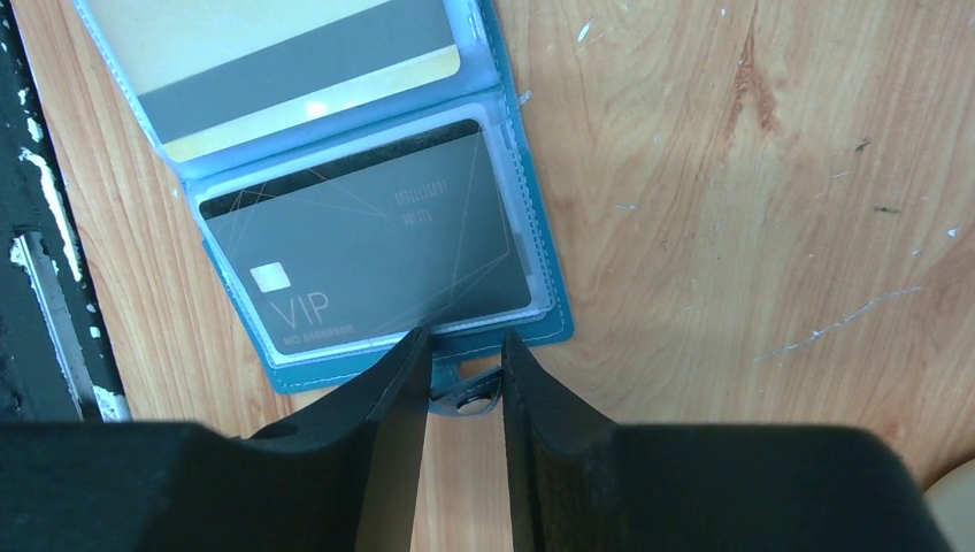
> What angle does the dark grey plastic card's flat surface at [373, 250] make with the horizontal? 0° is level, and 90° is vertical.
3 deg.
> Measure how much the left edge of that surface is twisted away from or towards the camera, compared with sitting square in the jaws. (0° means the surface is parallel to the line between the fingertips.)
6 deg away from the camera.
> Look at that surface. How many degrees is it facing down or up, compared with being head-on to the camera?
22 deg down.
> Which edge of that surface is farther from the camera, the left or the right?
The left edge.
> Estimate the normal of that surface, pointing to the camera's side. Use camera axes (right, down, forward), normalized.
x=-0.11, y=0.40, z=-0.91
